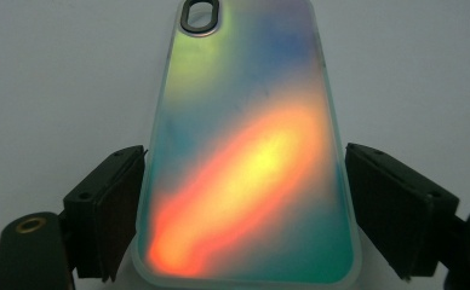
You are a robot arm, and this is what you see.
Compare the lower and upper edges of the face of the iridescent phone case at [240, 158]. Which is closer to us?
lower
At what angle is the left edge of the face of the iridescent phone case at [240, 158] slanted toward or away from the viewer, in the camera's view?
4 deg toward
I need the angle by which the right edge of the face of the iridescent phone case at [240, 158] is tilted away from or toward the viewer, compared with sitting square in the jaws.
1 deg toward
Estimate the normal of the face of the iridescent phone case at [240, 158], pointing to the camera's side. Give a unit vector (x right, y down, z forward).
(0.05, -0.46, -0.88)
